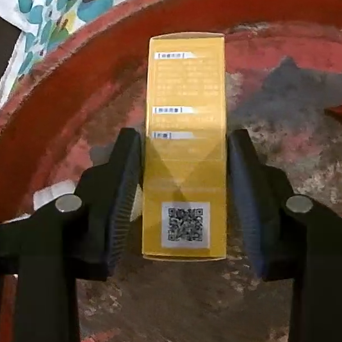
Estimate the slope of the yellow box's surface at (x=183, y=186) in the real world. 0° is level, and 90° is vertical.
2°

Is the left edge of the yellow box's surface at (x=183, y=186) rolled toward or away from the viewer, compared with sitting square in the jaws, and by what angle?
Away from the viewer by 5°

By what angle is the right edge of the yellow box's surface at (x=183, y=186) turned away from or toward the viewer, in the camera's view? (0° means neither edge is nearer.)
Toward the viewer by 4°

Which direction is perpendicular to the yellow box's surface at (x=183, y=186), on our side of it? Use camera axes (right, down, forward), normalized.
x=-0.11, y=-0.01, z=-0.99

